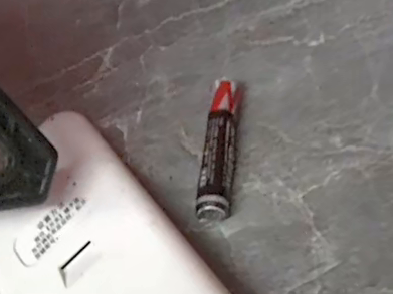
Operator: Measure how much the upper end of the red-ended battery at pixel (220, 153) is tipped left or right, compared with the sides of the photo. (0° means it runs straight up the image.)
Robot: 8° right
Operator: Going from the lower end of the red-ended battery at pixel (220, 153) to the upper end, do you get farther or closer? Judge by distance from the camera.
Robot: farther
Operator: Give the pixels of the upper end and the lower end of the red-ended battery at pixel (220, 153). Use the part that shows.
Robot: (230, 80) and (210, 222)
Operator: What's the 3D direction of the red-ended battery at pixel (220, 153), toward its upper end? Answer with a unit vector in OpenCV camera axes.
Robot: [0.14, -0.83, 0.54]
